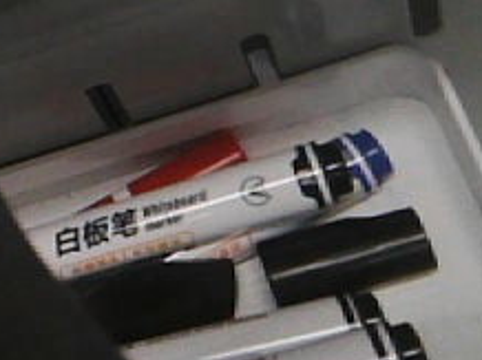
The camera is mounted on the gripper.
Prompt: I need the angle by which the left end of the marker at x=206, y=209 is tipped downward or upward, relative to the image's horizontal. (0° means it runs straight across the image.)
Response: down by 16 degrees

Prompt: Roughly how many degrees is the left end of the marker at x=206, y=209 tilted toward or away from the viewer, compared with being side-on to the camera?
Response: 0 degrees

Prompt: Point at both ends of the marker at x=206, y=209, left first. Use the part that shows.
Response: x=35, y=260 and x=387, y=156

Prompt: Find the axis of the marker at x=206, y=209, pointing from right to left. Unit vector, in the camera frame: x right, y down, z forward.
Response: x=-0.95, y=0.32, z=-0.04

